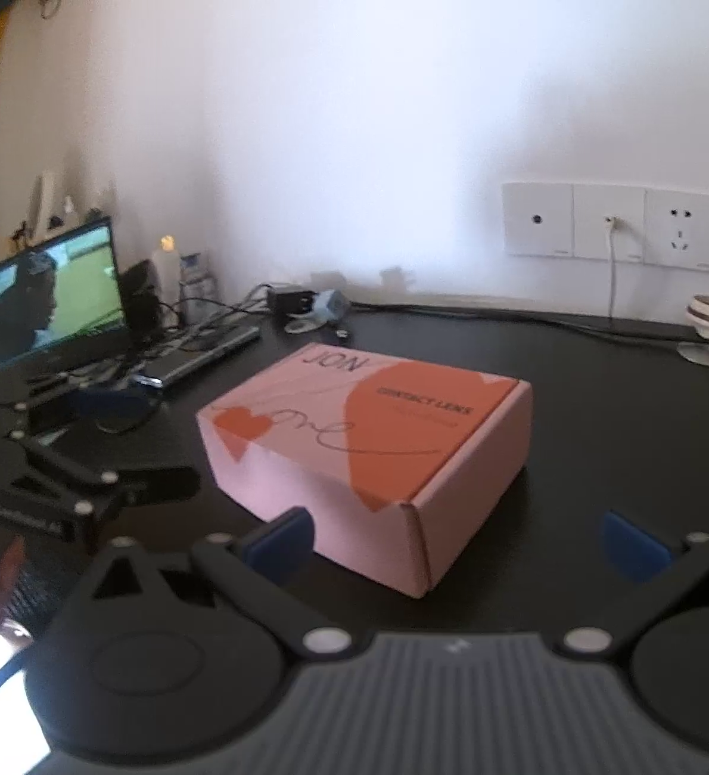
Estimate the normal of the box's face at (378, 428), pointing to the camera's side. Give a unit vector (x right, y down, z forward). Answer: [-0.19, -0.87, -0.46]
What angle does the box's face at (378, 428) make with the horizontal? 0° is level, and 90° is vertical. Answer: 1 deg
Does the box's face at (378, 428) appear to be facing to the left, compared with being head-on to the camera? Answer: yes
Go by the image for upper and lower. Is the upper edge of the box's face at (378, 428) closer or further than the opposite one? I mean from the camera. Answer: further
